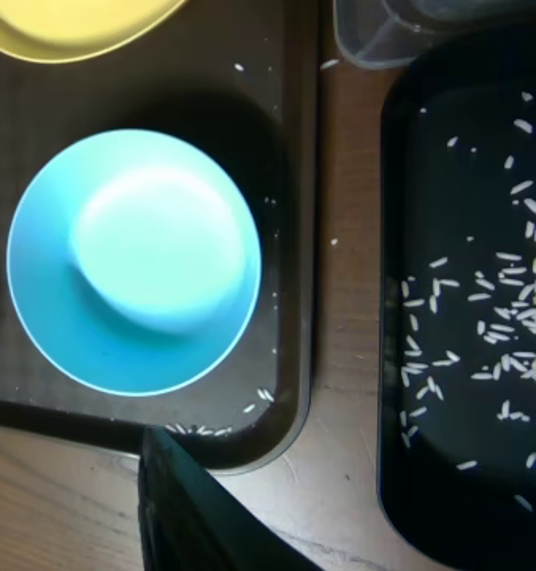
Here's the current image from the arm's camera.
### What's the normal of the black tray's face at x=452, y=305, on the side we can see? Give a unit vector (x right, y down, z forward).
[-0.12, 0.11, -0.99]

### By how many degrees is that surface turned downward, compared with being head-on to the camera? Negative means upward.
8

